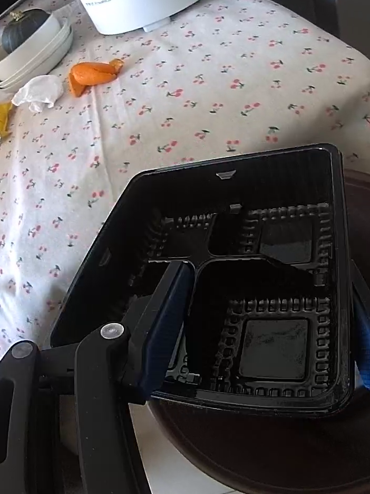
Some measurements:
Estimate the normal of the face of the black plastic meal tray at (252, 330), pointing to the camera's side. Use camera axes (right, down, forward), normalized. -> [-0.37, -0.65, -0.66]
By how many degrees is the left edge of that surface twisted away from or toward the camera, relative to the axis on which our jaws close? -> away from the camera by 13 deg
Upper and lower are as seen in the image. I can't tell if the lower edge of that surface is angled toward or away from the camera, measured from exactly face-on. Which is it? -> toward the camera
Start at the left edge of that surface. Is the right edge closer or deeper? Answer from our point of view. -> closer
